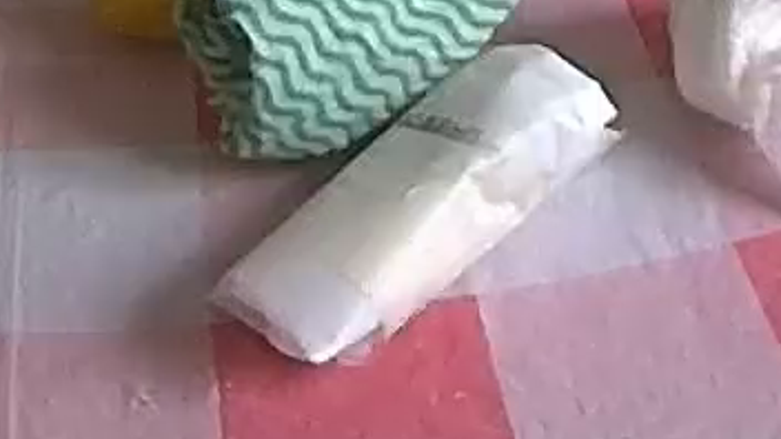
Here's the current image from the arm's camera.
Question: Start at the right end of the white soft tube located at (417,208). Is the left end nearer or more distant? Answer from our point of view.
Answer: Nearer.

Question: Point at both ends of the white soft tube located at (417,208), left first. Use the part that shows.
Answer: (252,343) and (577,64)

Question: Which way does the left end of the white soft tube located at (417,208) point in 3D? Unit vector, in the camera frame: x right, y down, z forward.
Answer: (-0.70, 0.65, -0.32)

